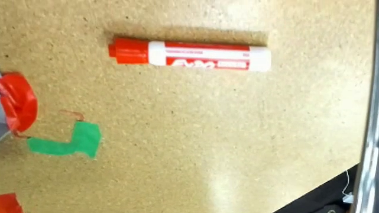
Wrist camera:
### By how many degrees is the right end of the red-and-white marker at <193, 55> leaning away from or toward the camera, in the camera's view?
3° away

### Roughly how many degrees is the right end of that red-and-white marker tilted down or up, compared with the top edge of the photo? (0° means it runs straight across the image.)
3° down

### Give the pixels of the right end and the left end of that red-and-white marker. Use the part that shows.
<271, 60> and <108, 50>

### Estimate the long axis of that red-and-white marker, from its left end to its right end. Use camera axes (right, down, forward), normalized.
x=1.00, y=0.00, z=0.04

